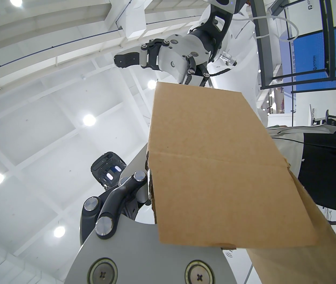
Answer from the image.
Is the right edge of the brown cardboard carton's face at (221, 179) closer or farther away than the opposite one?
Farther away
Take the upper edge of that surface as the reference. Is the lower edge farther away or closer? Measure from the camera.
Closer
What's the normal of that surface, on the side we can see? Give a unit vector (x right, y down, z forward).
(0.11, -0.57, -0.81)
